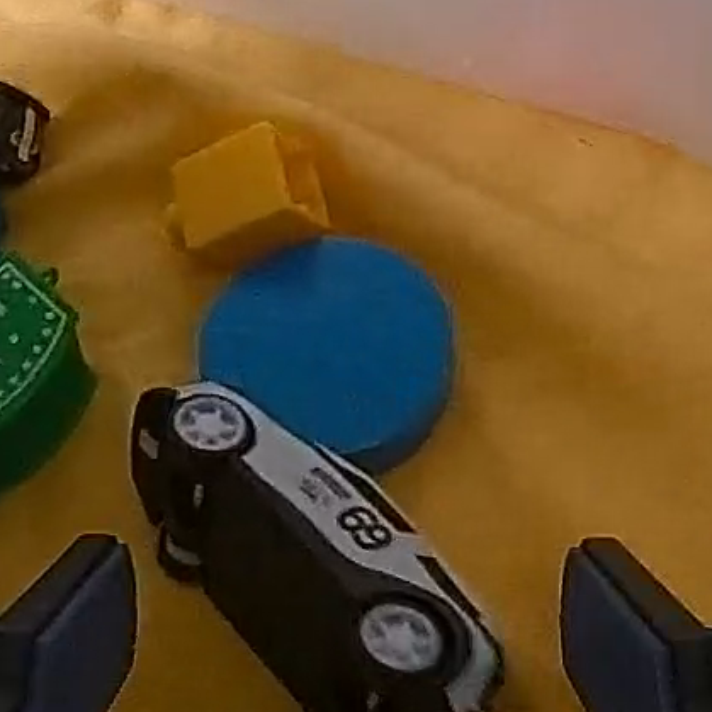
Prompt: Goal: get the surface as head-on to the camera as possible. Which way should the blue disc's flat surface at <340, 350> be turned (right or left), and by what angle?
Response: turn it 8 degrees right

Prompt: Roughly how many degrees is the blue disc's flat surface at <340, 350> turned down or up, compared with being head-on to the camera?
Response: 31 degrees up

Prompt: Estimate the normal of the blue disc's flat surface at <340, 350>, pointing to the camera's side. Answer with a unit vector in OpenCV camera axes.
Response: [-0.11, -0.50, -0.86]

